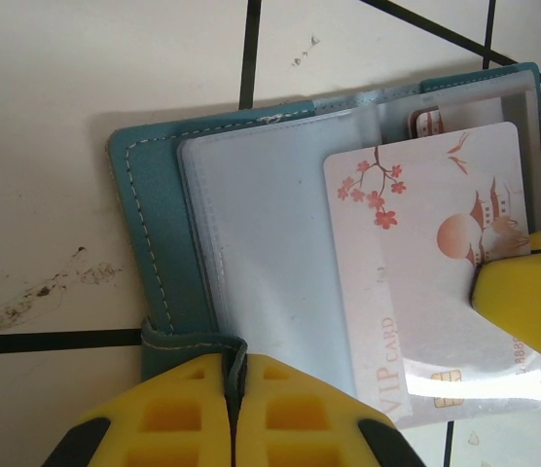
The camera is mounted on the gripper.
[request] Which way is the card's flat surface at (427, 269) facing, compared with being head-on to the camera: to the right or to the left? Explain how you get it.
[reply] Normal (right, down, forward): [0.31, 0.12, -0.94]
Result: Right
